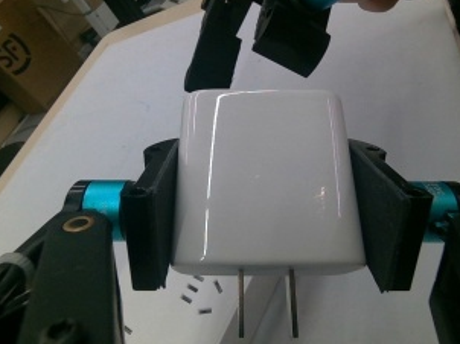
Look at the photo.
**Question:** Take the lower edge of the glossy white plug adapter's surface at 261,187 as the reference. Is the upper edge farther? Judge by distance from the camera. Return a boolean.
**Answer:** true

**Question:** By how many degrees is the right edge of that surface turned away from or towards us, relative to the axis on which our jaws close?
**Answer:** 3° towards

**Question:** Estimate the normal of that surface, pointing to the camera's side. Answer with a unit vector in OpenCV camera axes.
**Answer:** x=-0.06, y=-0.36, z=-0.93

